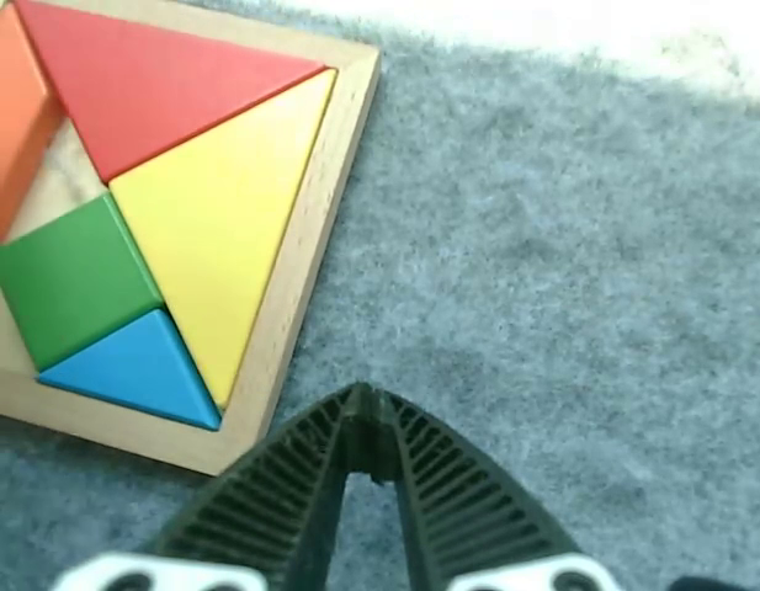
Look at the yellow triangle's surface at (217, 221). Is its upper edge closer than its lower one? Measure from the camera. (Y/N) N
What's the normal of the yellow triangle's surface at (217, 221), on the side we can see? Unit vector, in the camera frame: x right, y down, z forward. [-0.04, -0.21, -0.98]
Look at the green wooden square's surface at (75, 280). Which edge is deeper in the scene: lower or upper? The upper edge
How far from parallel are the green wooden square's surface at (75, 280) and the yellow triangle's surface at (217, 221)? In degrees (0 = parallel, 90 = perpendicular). 1°
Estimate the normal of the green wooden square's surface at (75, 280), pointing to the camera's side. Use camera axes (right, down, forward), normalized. [-0.05, -0.21, -0.98]
